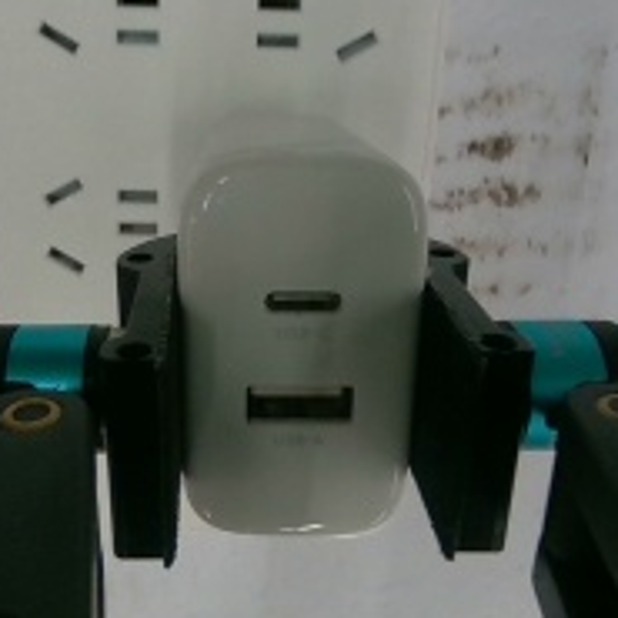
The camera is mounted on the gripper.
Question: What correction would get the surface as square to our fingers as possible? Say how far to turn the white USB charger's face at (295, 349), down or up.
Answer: Turn it down by 3°.

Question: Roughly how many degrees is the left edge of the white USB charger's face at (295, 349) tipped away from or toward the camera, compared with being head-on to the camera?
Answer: Toward the camera by 7°.

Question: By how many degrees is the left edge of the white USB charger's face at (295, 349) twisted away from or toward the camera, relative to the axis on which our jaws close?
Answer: 0°.

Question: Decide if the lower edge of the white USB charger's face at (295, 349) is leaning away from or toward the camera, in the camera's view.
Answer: Away from the camera.

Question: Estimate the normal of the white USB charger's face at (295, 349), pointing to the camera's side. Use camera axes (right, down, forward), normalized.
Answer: (0.13, 0.32, -0.94)

